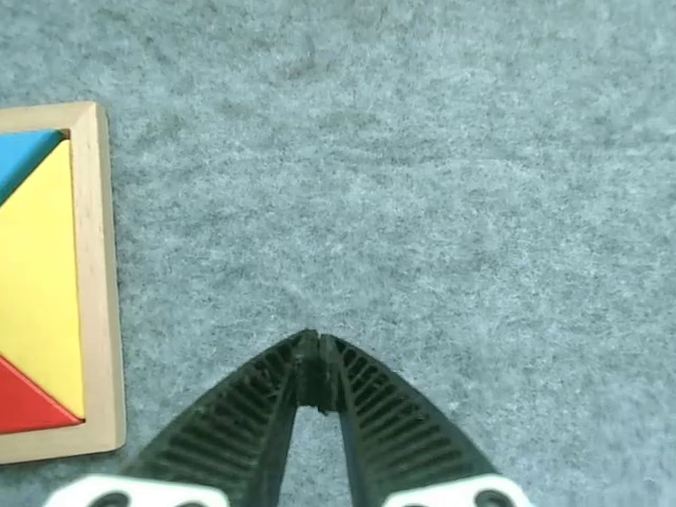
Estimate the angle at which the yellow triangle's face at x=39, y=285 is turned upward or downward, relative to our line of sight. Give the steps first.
Normal (right, down, forward): x=0.04, y=-0.12, z=-0.99
Result: 4° upward

